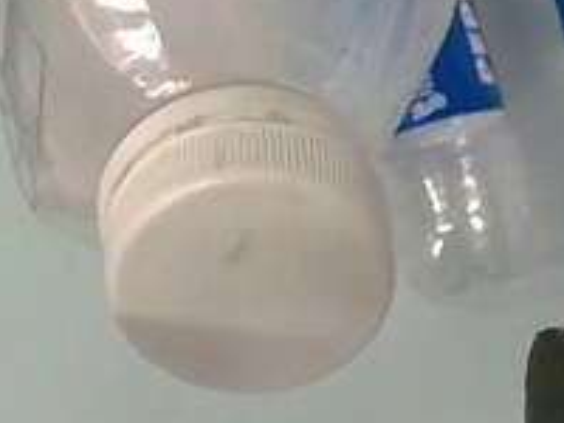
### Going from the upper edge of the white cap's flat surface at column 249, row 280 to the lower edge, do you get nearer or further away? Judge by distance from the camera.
Further away

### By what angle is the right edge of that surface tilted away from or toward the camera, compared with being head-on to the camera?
5 deg away

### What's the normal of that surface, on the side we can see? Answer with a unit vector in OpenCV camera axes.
[0.09, 0.57, -0.82]

